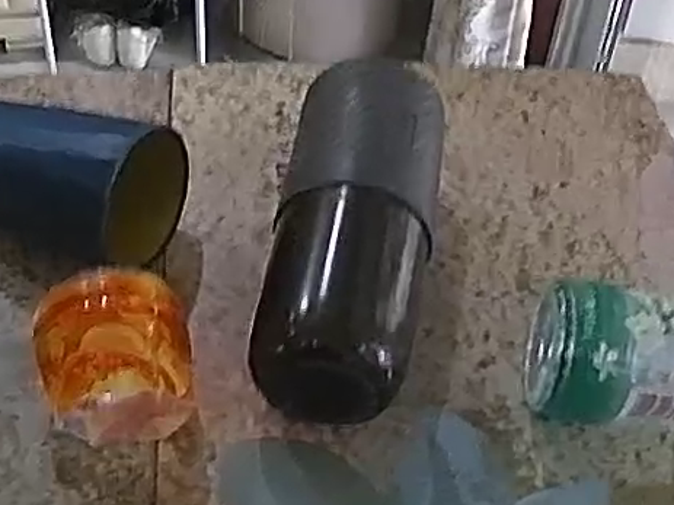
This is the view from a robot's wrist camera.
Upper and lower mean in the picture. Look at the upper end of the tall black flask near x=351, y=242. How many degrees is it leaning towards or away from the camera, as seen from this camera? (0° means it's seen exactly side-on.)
away by 36°

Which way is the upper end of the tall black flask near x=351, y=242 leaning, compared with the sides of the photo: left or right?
right

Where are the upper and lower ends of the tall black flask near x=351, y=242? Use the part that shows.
x=375, y=57 and x=322, y=426

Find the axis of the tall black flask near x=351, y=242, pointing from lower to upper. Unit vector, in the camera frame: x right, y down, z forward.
[0.13, -0.82, 0.55]

